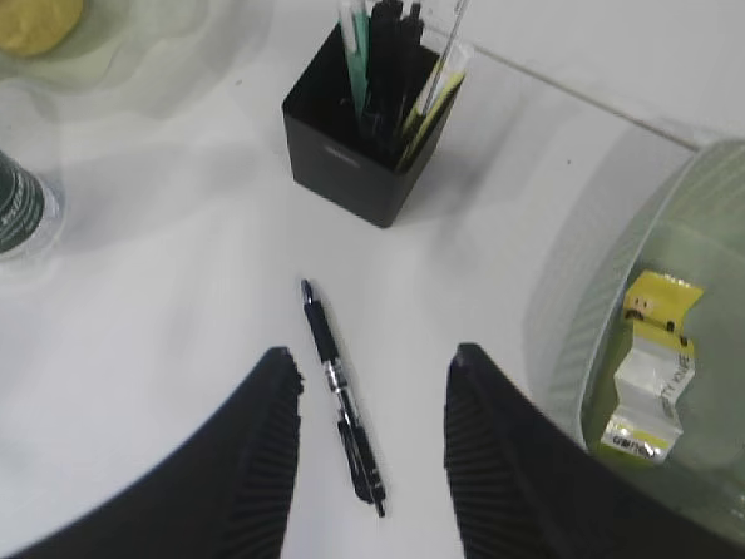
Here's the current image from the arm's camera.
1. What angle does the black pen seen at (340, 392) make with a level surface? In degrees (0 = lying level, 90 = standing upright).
1°
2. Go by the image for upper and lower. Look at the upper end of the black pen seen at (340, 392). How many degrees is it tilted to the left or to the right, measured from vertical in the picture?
17° left
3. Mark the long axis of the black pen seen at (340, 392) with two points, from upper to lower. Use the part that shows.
(304, 279) and (379, 517)
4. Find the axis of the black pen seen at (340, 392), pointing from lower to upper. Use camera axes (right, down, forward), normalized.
[-0.32, -0.93, 0.18]
